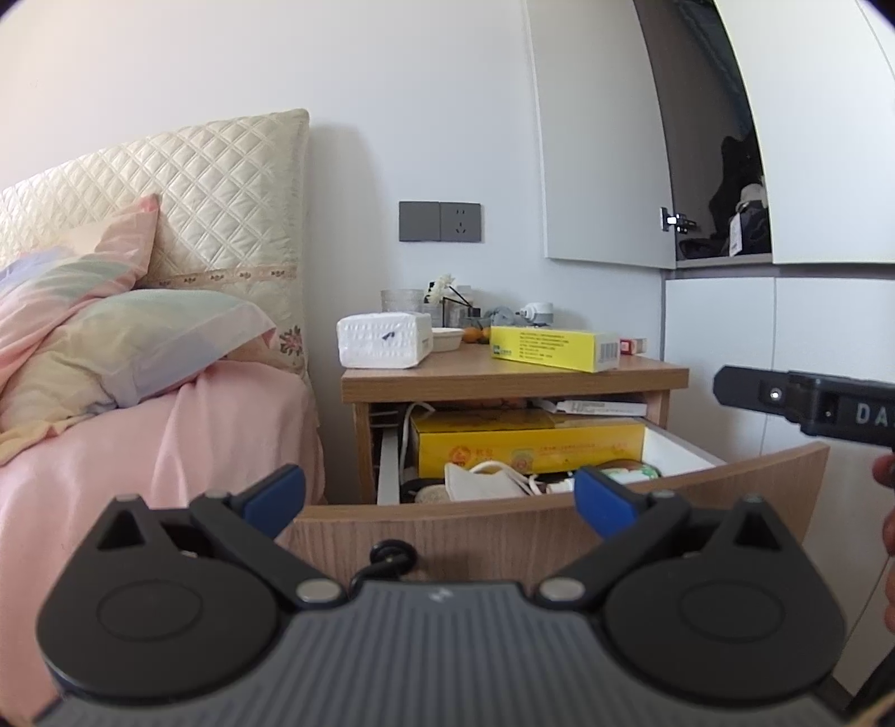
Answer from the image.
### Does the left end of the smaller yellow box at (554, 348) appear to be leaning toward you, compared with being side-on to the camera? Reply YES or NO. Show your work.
Ends: left (489, 341); right (620, 356)
Axis, right to left (right, down, forward): (-0.61, -0.11, 0.78)
Result: NO

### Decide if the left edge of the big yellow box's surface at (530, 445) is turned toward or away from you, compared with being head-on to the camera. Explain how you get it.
Normal (right, down, forward): (0.22, 0.06, -0.97)
Result: Toward

